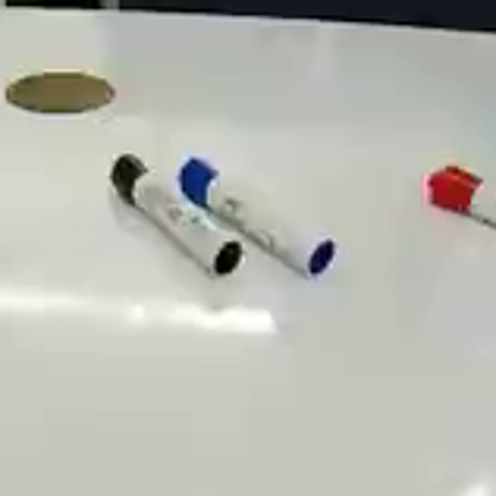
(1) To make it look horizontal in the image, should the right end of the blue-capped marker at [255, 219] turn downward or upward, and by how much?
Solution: Turn it 36° up.
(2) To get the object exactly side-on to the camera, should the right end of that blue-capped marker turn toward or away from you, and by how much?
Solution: Turn it 43° away from me.
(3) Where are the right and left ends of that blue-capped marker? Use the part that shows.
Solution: [325, 270] and [182, 167]
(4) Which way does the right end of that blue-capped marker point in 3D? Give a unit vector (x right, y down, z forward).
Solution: (0.61, 0.42, -0.67)
